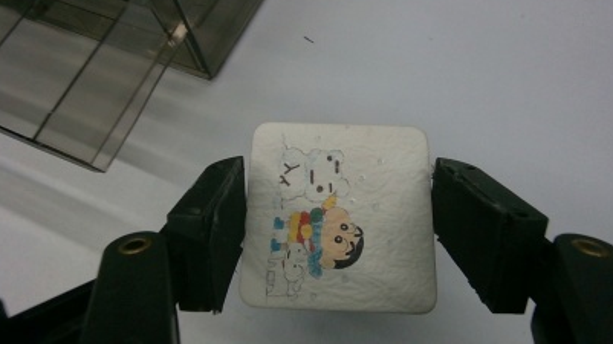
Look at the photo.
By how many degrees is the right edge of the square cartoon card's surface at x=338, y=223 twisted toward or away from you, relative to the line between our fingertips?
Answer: 3 degrees toward
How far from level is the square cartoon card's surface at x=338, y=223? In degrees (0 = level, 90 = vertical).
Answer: 7 degrees
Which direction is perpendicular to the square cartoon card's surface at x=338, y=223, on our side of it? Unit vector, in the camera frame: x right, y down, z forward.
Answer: (-0.05, -0.24, -0.97)
